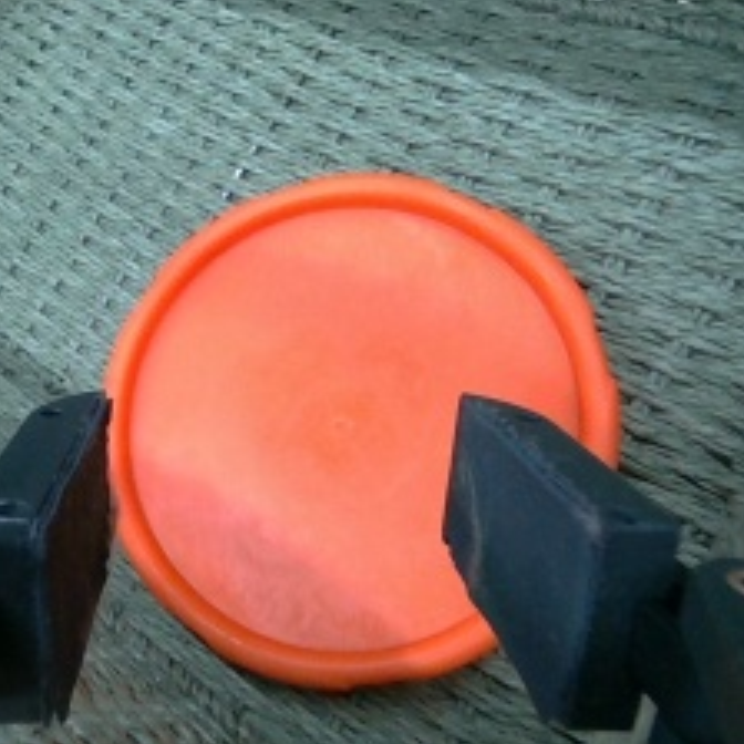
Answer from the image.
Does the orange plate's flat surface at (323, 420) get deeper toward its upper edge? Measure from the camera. yes
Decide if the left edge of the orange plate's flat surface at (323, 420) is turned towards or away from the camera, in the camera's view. away
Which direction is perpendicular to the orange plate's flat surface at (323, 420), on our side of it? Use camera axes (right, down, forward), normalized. x=-0.12, y=-0.24, z=-0.96
